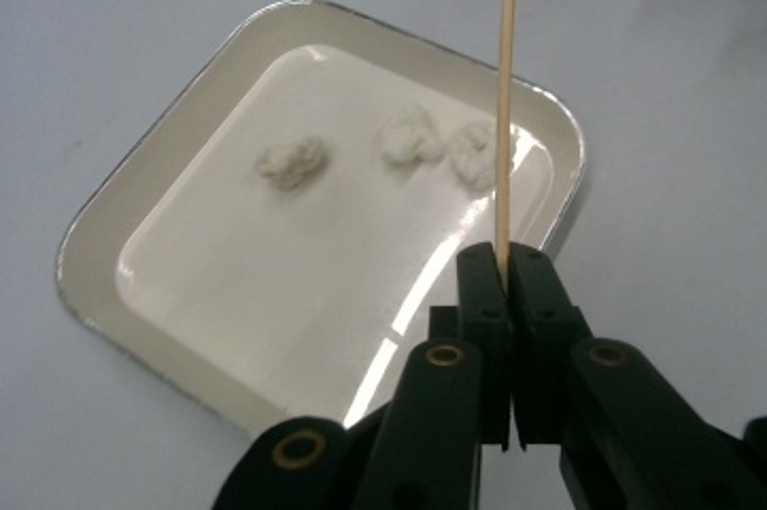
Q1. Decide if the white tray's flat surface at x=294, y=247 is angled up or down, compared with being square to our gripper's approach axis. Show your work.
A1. Normal (right, down, forward): [-0.19, -0.31, -0.93]
Fingers: [0.14, -0.32, 0.94]
Result: up

